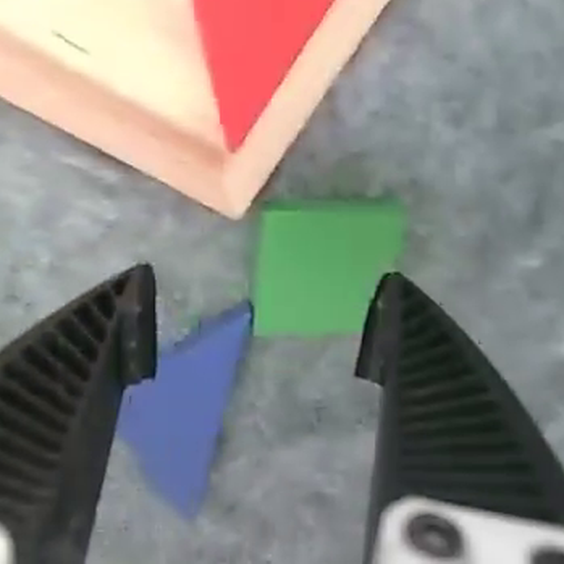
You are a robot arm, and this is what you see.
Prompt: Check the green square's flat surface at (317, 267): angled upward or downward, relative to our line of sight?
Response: Downward.

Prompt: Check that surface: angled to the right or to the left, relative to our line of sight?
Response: To the right.

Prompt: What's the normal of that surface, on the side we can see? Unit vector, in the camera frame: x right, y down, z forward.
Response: x=0.17, y=0.50, z=-0.85

